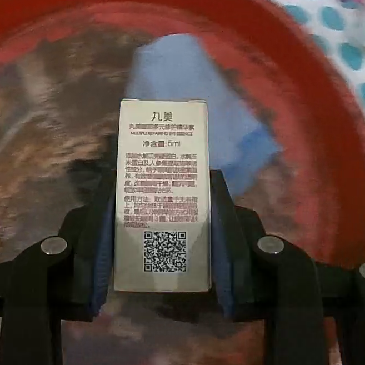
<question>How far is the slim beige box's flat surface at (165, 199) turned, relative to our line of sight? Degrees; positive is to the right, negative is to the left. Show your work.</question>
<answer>Normal (right, down, forward): x=0.07, y=-0.17, z=-0.98
Result: 1</answer>
